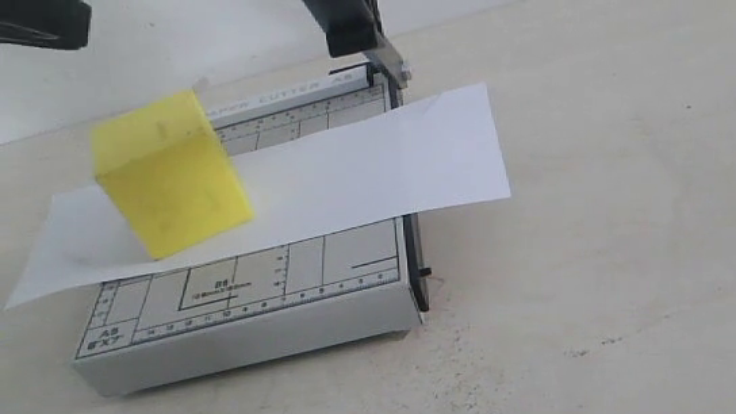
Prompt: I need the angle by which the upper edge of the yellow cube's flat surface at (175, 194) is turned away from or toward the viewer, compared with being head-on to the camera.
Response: 29° toward

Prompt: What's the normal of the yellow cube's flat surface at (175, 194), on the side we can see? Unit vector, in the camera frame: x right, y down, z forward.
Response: (0.32, 0.49, -0.81)

